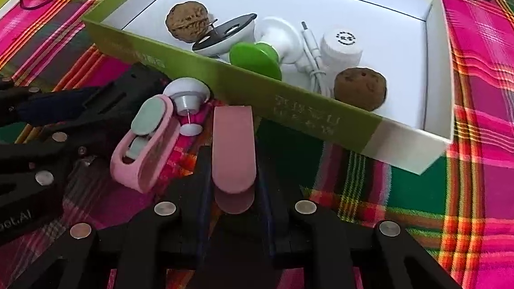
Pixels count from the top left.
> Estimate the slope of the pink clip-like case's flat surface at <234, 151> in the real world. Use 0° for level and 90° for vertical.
5 deg.
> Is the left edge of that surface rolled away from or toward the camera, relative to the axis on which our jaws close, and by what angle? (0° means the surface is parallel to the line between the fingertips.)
Away by 5 deg.
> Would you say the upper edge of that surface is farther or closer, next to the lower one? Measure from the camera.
Farther.
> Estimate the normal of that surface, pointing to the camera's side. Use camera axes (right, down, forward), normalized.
(0.00, -0.55, -0.84)
